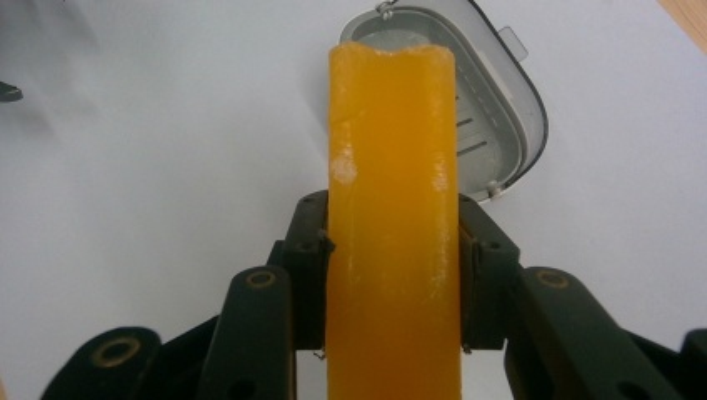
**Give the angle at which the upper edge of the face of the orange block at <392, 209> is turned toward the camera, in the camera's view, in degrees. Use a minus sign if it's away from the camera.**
-5

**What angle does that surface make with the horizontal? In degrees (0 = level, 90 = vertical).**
7 degrees

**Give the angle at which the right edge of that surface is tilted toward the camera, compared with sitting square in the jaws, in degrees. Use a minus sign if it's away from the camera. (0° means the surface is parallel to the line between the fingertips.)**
4

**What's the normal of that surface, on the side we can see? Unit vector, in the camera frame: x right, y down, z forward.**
[-0.06, -0.11, -0.99]

